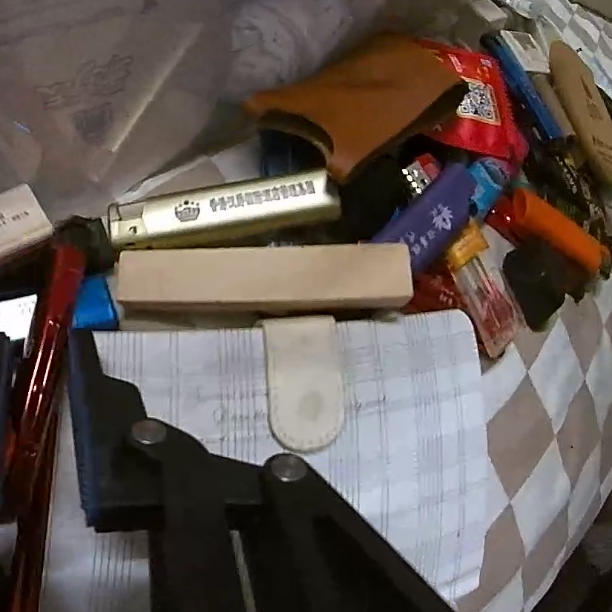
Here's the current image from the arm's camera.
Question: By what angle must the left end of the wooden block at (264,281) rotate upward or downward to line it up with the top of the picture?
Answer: turn it 1 deg up

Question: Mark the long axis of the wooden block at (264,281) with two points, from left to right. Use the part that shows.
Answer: (114,282) and (411,276)

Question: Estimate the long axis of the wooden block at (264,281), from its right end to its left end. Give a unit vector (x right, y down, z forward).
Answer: (-0.99, 0.00, -0.10)

